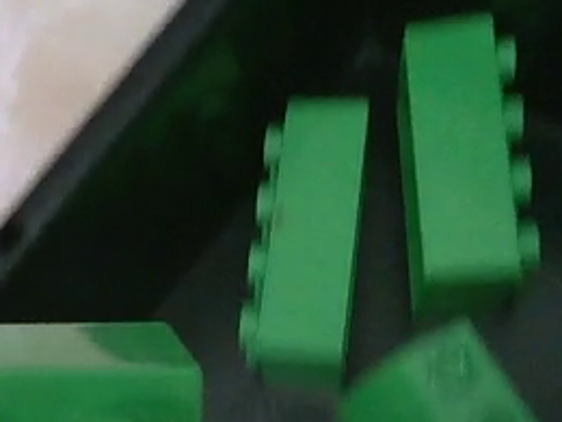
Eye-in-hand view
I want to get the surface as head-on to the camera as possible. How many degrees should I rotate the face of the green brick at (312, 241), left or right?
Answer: 0 degrees
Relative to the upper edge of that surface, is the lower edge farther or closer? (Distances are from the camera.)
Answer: closer
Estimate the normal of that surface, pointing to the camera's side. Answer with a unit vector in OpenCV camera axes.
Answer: x=-0.04, y=-0.38, z=-0.92
